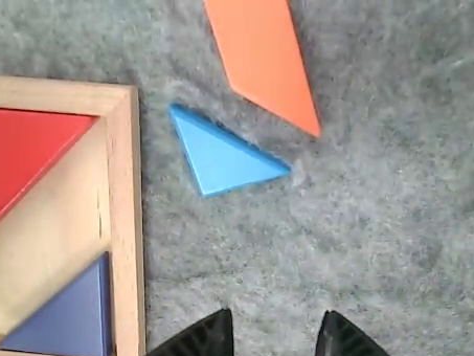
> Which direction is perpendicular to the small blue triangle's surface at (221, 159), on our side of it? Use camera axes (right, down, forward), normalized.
[-0.11, 0.22, -0.97]
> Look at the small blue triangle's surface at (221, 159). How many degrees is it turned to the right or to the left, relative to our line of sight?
8 degrees left
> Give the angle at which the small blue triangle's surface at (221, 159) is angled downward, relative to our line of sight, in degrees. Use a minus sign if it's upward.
11
